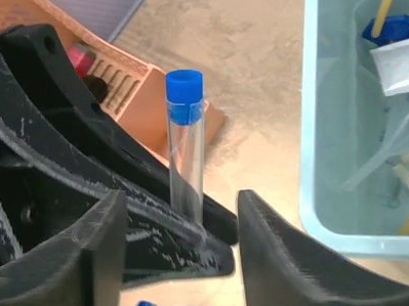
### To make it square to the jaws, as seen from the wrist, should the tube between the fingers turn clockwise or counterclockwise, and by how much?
0°

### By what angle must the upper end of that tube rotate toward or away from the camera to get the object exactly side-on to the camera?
turn it away from the camera by 34°

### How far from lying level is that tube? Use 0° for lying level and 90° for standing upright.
46°

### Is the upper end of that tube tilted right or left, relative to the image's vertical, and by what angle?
left by 1°

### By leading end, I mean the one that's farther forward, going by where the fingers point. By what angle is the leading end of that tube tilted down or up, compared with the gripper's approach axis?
up by 72°

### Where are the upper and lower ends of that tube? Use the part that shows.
x=185, y=69 and x=187, y=225

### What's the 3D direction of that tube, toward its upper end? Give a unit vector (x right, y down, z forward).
(0.01, -0.84, -0.55)

